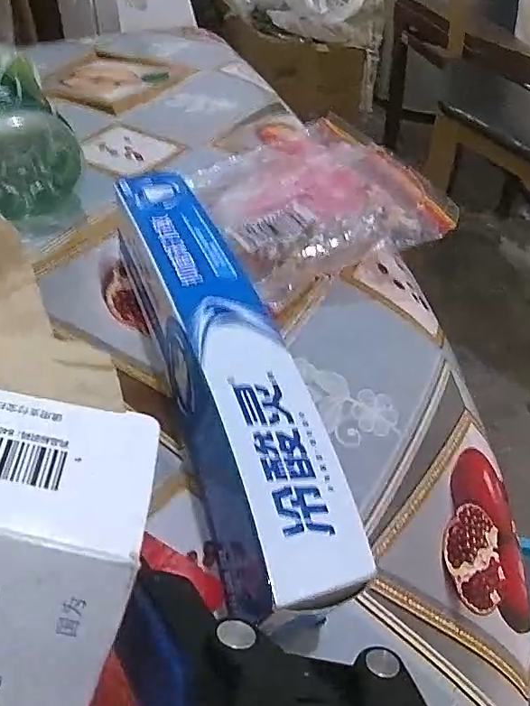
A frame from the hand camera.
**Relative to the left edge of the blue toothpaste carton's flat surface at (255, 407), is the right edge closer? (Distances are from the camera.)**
no

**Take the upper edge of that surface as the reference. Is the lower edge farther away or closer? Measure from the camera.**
closer

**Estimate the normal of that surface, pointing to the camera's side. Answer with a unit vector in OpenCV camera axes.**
[0.16, -0.65, -0.74]

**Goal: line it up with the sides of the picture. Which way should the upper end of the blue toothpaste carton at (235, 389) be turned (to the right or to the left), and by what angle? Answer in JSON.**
{"turn": "right", "degrees": 21}

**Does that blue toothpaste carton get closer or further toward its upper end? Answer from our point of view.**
further

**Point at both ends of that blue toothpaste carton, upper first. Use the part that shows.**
(132, 174) and (304, 616)

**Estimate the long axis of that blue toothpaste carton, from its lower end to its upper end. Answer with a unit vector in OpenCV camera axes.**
[-0.37, -0.75, 0.55]

